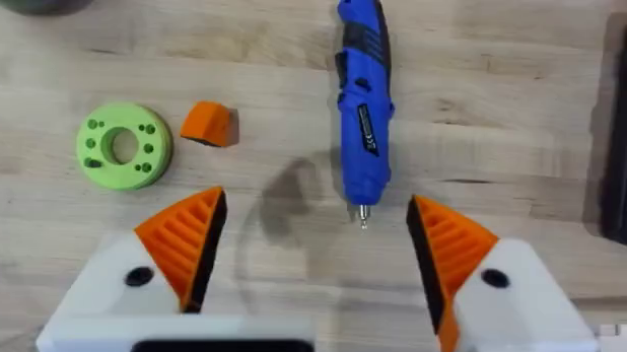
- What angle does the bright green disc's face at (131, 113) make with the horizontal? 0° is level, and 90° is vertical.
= 0 deg.
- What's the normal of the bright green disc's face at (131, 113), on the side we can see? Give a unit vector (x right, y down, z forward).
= x=0.02, y=-0.01, z=-1.00
